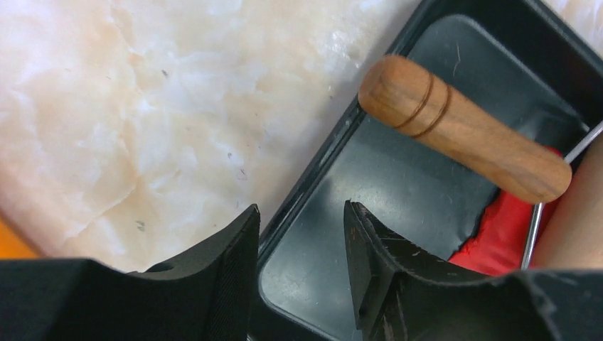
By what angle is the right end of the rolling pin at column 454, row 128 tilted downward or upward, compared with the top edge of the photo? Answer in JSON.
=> {"direction": "down", "degrees": 31}
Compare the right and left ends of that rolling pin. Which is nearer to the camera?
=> The left end.
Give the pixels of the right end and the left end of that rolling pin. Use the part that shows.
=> column 561, row 193 and column 366, row 74
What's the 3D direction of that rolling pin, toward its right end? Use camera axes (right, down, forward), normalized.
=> [0.88, 0.42, 0.24]
